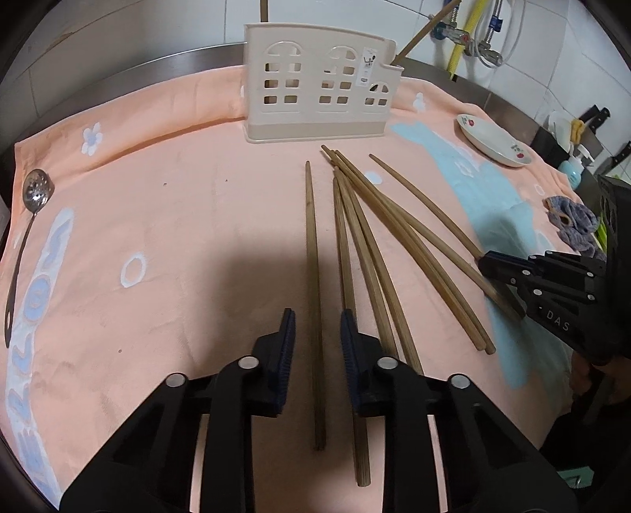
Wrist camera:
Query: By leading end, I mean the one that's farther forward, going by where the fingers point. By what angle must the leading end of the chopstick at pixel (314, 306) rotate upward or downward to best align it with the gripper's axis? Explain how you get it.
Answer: Ends: upper (308, 161); lower (321, 450)
Axis, lower to upper (right, down, forward): x=-0.04, y=-0.81, z=0.58
Fingers: x=0.00, y=-0.27, z=0.96
Result: turn it downward by 39°
